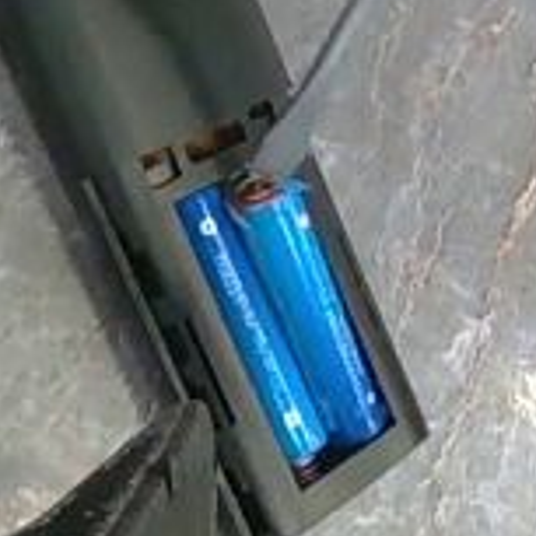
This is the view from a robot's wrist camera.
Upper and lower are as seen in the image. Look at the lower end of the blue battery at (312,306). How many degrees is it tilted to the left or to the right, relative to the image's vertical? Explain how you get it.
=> Ends: lower (368,441); upper (255,172)
Result: 23° right
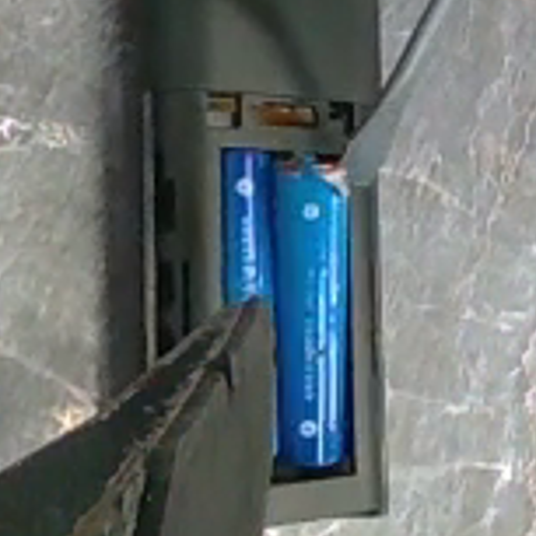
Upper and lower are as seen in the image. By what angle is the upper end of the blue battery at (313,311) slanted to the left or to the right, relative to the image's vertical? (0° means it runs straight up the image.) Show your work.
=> Ends: upper (312,158); lower (314,468)
Result: 0°
